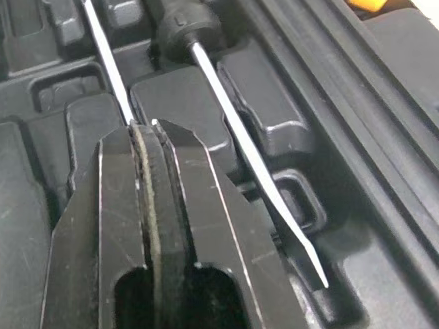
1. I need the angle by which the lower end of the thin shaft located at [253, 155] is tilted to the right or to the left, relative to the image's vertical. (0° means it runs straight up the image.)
28° right
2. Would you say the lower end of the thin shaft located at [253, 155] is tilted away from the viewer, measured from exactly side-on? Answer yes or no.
no
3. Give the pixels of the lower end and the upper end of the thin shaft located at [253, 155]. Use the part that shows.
[324, 288] and [192, 43]
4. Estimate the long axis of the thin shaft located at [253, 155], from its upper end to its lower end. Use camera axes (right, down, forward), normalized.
(0.41, 0.88, -0.23)
